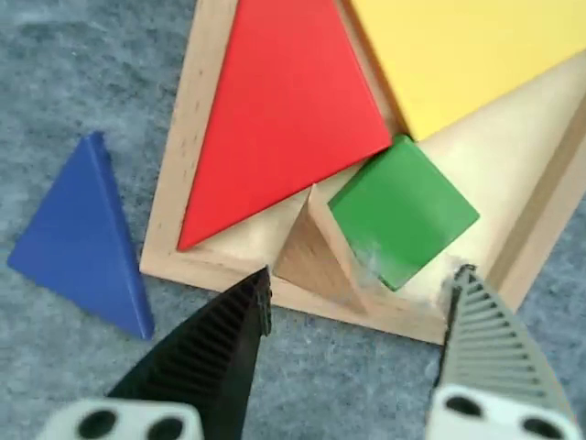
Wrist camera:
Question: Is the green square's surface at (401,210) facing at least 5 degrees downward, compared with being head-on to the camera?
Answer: Yes.

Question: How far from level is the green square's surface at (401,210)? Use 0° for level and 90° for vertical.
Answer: 1 degree.

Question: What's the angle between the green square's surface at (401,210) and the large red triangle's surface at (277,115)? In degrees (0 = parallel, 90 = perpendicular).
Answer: 1 degree.

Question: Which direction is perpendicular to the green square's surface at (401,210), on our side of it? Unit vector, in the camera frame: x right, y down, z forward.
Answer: x=0.08, y=0.32, z=-0.95

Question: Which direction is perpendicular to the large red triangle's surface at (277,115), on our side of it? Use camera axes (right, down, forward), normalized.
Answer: x=0.07, y=0.32, z=-0.94

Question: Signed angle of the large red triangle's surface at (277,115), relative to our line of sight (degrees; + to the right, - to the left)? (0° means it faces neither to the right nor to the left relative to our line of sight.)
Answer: 2

